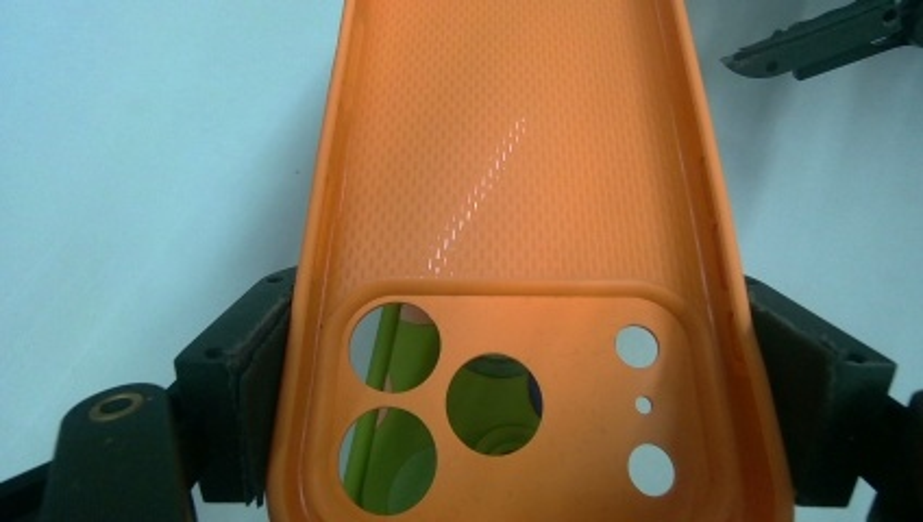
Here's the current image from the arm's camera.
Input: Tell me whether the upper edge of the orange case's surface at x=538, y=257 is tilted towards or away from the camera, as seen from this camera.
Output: away from the camera
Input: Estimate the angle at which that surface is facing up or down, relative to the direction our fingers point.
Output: up by 40°
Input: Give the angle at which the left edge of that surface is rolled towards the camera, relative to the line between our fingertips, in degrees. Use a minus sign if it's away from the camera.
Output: -1
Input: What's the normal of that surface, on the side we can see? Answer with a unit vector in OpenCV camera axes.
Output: (-0.02, -0.38, -0.93)
